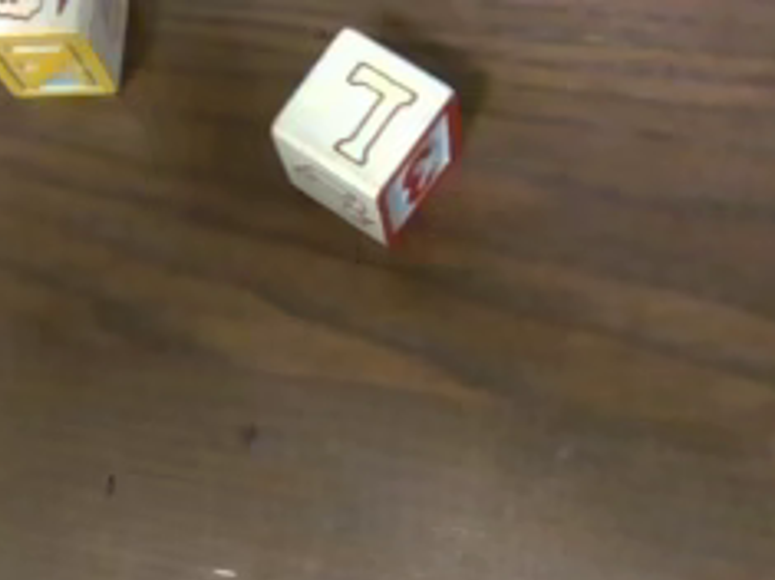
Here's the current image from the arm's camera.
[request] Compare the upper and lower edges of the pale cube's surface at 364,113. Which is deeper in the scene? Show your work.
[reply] Normal (right, down, forward): [-0.13, -0.32, -0.94]
Result: Upper
